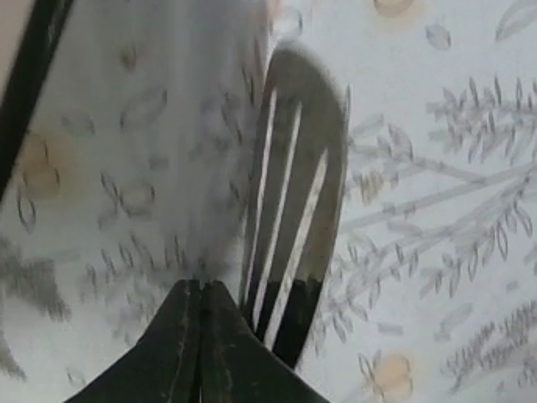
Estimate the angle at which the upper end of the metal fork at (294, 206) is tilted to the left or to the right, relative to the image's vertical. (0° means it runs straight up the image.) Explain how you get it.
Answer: Ends: upper (311, 45); lower (278, 366)
Result: To the right by 6°.
